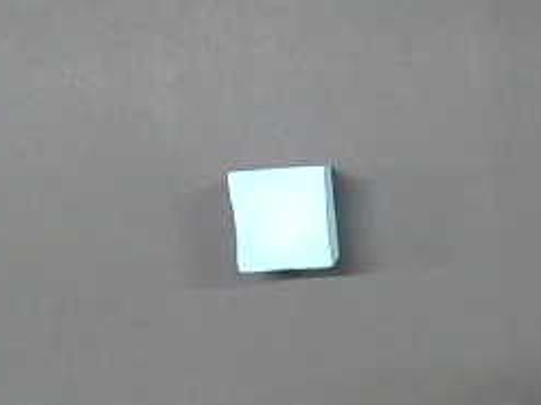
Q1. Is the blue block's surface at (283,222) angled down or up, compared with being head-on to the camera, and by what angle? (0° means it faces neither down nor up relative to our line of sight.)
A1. down by 1 degree

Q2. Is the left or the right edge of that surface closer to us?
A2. the right edge

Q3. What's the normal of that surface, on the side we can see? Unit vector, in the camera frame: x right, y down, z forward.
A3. (-0.21, 0.00, -0.98)

